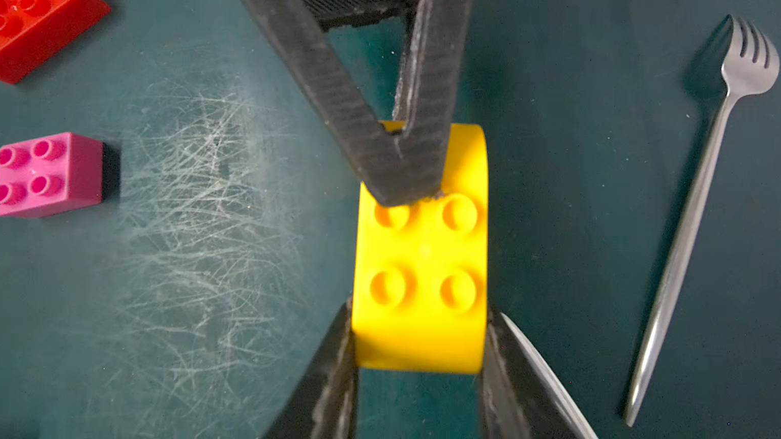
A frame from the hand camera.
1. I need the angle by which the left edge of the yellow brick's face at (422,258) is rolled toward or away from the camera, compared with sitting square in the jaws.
0 deg
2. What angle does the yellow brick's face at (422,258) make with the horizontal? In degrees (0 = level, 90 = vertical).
5 deg
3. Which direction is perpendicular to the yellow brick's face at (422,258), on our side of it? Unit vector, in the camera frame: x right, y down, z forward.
x=-0.05, y=0.02, z=-1.00
